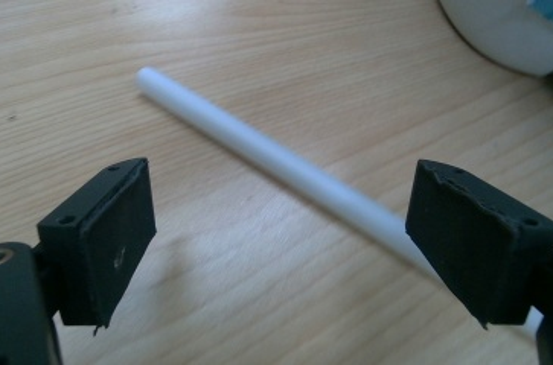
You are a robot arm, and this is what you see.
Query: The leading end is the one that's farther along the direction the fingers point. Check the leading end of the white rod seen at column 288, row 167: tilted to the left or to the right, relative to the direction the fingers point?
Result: left
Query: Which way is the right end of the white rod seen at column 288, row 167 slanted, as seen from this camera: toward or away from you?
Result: toward
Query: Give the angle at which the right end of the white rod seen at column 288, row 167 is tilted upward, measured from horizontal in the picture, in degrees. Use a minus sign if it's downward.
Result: -32
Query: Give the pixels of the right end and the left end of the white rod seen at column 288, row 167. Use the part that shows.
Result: column 447, row 265 and column 137, row 74
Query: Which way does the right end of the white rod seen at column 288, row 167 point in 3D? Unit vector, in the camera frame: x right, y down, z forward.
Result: x=0.84, y=0.53, z=-0.12
